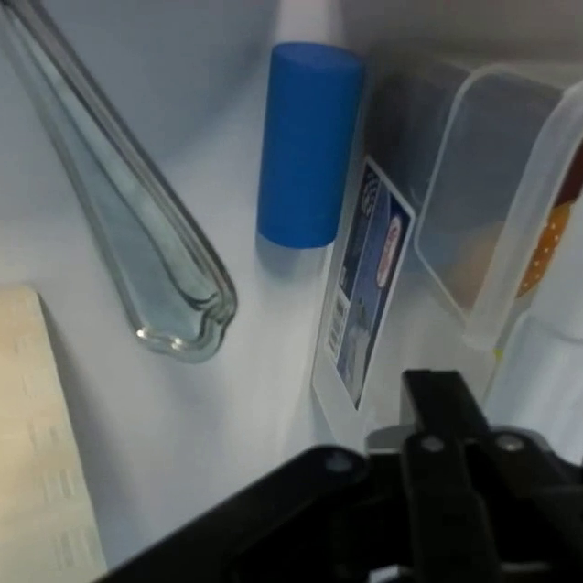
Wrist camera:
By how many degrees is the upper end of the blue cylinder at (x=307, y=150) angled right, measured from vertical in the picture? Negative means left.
6

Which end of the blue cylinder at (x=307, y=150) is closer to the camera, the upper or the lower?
upper

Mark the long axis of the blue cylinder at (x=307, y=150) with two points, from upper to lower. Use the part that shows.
(x=318, y=43) and (x=297, y=249)

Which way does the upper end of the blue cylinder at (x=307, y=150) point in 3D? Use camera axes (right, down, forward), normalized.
(0.08, -0.83, -0.56)

